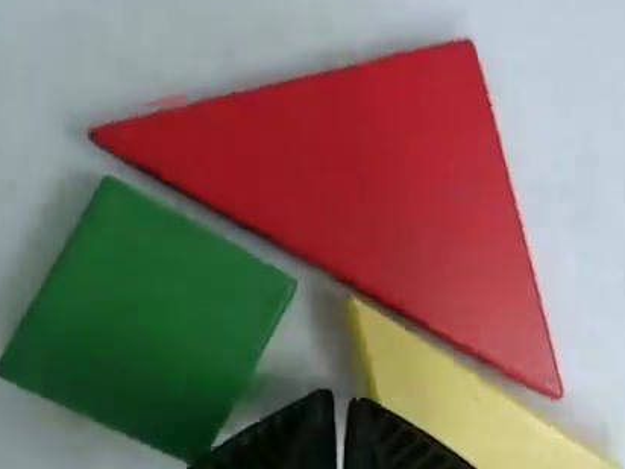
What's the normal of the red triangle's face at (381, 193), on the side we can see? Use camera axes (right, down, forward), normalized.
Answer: (0.18, 0.00, -0.98)
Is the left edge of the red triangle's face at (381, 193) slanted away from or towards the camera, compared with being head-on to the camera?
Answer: Towards the camera
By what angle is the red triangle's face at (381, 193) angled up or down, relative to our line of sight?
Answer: Up by 3 degrees
